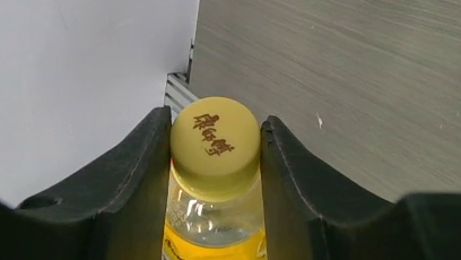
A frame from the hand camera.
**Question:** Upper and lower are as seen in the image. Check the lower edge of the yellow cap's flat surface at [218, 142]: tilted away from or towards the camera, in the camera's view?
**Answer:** Towards

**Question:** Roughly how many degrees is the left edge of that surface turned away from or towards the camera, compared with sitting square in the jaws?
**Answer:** 1 deg towards

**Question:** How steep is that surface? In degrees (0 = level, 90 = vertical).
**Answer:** 67 deg

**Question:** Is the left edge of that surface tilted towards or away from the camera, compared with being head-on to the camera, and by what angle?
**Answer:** 1 deg towards

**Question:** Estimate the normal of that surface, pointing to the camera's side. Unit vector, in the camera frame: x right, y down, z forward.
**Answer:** [0.03, -0.48, -0.88]

